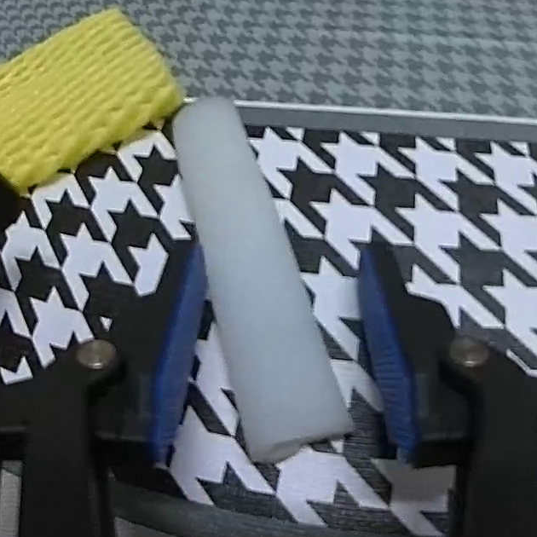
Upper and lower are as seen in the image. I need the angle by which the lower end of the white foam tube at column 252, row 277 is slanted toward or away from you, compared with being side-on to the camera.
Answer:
34 deg toward
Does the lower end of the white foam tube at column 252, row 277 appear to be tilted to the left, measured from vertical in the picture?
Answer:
Nope
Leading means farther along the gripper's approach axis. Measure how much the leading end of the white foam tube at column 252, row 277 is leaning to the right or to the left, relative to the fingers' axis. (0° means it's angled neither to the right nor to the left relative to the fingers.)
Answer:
18 deg left
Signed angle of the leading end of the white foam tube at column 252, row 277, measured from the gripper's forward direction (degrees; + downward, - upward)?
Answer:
-28
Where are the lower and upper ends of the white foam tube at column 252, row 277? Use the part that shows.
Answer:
column 308, row 452 and column 202, row 99
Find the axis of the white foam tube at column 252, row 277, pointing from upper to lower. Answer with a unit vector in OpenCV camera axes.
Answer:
x=0.26, y=0.82, z=-0.51
